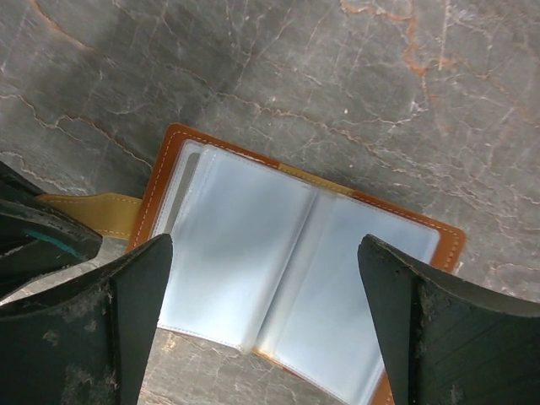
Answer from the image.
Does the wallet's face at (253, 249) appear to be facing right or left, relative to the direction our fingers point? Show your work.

Normal (right, down, forward): x=0.14, y=0.17, z=-0.98
Fingers: x=-0.01, y=-0.77, z=0.64
Result: right

